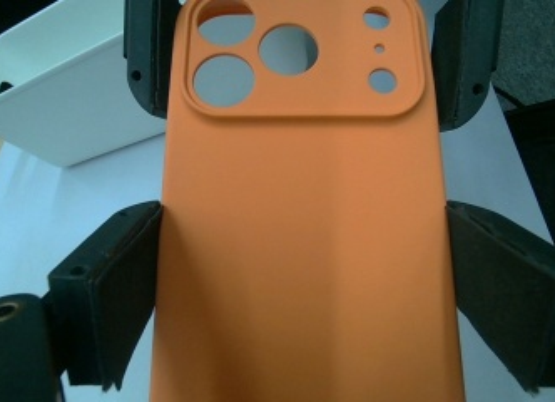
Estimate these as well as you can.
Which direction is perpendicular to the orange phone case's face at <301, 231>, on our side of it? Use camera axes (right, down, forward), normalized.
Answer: x=0.00, y=-0.22, z=-0.98
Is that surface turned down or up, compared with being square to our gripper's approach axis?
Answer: Up.
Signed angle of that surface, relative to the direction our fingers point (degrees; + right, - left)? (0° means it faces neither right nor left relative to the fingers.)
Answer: -3
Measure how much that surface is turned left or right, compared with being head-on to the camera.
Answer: 4° right.
